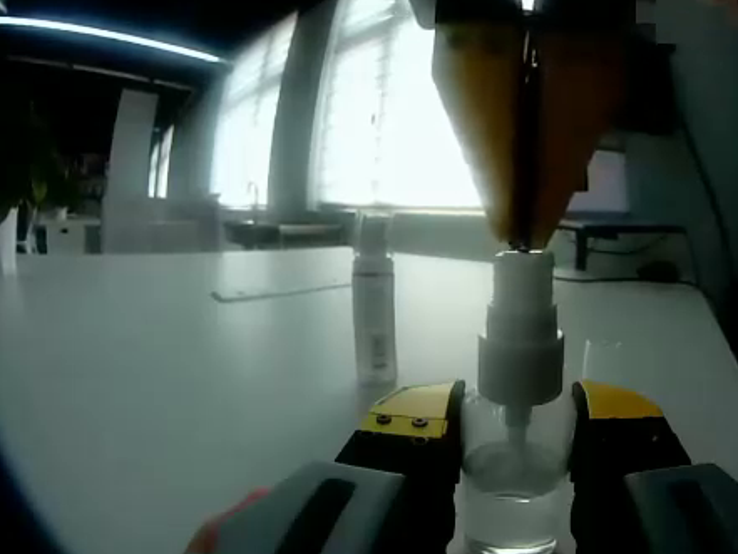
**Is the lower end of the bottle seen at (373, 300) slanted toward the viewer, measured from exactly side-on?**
no

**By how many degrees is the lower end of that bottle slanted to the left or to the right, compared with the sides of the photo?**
2° right

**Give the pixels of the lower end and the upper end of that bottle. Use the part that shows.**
(378, 386) and (372, 213)

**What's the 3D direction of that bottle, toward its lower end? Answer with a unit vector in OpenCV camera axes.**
(0.01, 0.99, 0.10)

